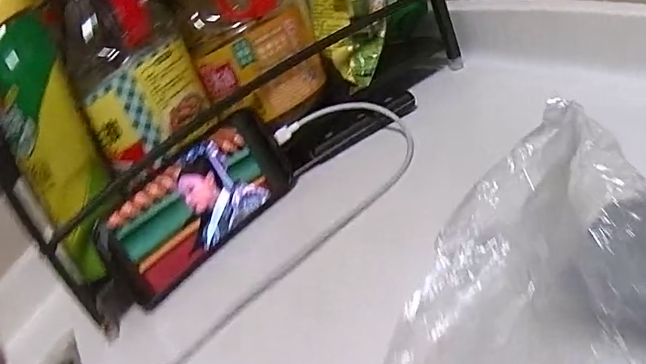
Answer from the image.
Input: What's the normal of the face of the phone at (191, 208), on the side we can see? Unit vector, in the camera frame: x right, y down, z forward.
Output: x=0.32, y=-0.08, z=-0.95
